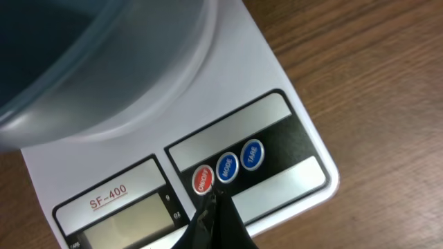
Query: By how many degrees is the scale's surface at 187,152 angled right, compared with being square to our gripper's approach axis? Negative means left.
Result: -6
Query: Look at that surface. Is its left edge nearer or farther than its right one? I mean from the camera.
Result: Farther.
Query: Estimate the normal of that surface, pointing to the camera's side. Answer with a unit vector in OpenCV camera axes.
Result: [-0.09, -0.01, -1.00]
